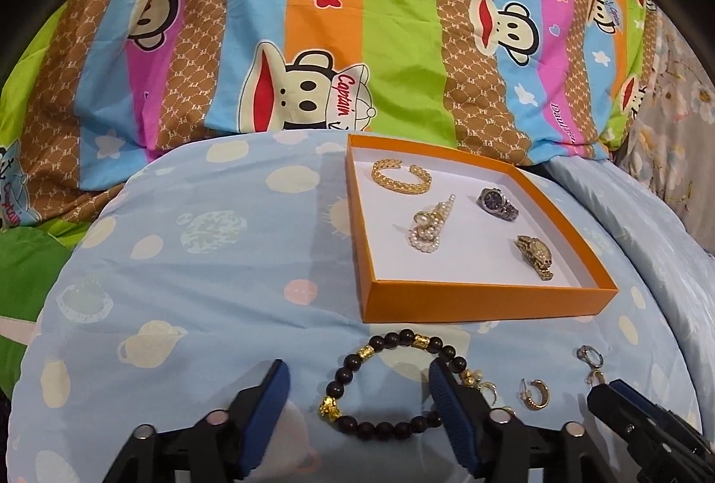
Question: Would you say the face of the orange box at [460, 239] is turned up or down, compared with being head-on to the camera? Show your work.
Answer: Normal (right, down, forward): (0.12, -0.75, -0.65)
Result: up

